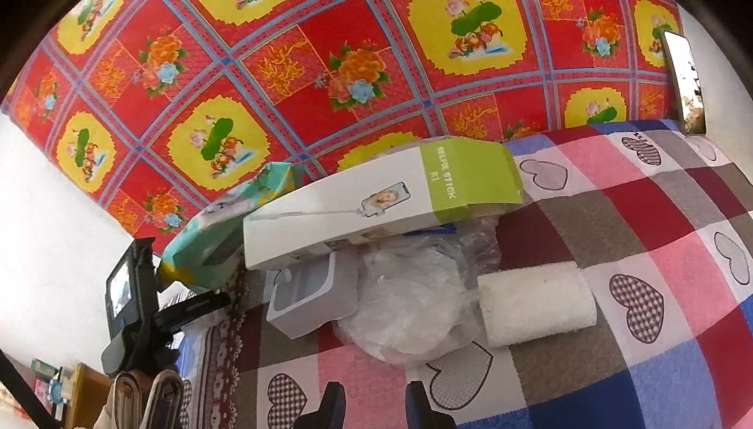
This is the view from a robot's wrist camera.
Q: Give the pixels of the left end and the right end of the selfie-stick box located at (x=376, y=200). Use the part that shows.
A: (x=241, y=252) and (x=517, y=167)
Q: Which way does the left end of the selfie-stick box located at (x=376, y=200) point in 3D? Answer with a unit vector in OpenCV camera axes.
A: x=-0.91, y=0.28, z=0.32
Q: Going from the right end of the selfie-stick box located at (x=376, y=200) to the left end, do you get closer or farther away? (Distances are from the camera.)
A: Farther away.
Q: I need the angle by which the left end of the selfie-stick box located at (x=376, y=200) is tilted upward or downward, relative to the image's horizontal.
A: 17° down.
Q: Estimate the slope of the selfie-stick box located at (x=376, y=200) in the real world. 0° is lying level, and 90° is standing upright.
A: 1°.
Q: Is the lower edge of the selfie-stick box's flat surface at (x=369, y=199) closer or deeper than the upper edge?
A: Closer.
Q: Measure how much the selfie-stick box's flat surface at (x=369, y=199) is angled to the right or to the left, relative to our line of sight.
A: 26° left.
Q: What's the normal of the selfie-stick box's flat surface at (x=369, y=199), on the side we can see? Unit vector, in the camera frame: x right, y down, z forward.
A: x=-0.40, y=-0.26, z=-0.88
